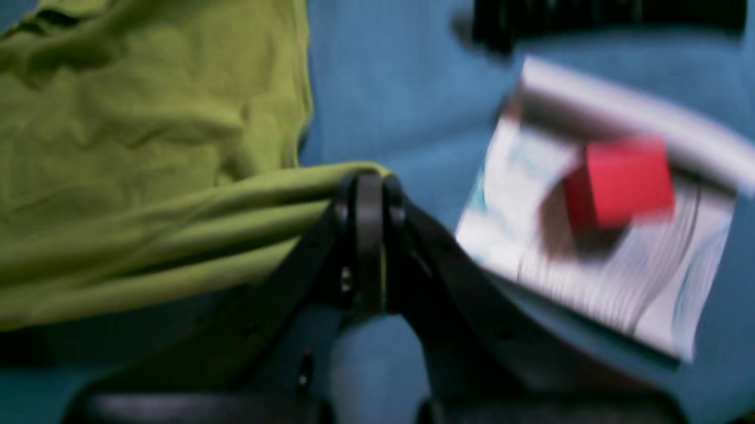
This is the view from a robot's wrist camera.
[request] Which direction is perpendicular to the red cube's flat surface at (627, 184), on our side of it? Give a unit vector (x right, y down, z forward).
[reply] [-0.20, -0.02, -0.98]
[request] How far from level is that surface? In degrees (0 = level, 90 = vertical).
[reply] 5°
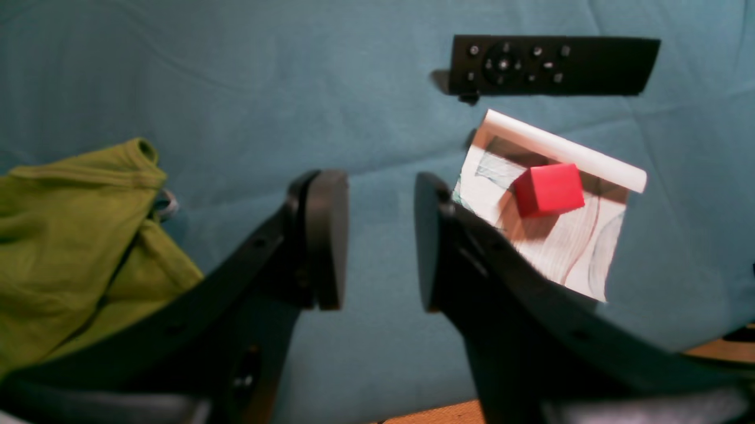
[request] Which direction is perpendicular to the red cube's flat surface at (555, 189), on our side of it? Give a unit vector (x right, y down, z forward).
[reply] [-0.06, -0.11, -0.99]
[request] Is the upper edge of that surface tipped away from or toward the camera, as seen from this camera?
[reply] away
